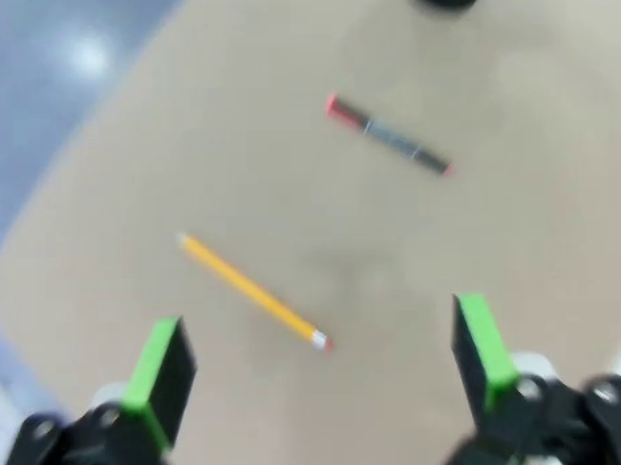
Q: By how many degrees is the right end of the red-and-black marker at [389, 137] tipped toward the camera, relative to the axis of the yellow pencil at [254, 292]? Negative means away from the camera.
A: 0
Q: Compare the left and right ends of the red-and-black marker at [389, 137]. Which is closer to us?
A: Right.
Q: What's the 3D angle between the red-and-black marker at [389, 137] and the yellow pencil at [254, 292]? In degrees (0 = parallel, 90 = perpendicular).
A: 1°.
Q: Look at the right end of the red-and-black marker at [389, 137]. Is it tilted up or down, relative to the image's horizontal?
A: Down.
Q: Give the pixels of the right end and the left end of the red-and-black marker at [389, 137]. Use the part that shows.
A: [451, 173] and [326, 102]
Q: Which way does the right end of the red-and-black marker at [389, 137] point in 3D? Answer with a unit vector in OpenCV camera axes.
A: x=0.83, y=0.53, z=-0.20
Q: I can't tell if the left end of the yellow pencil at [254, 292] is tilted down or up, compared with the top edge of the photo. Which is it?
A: Up.
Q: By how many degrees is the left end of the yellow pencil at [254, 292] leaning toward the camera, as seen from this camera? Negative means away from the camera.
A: -13
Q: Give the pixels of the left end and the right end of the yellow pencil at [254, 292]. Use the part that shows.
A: [179, 235] and [332, 347]
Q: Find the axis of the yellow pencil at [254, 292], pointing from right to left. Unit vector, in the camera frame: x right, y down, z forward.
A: x=-0.81, y=-0.55, z=0.19
